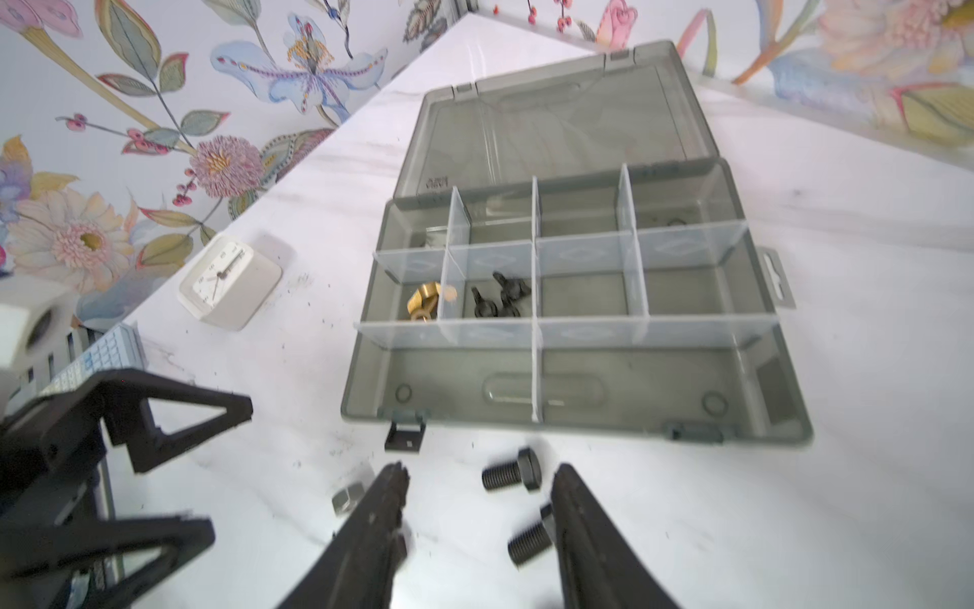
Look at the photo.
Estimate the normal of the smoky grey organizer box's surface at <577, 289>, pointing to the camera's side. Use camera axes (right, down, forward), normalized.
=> x=-0.23, y=-0.39, z=-0.89
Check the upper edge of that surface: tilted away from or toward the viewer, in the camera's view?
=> away from the viewer
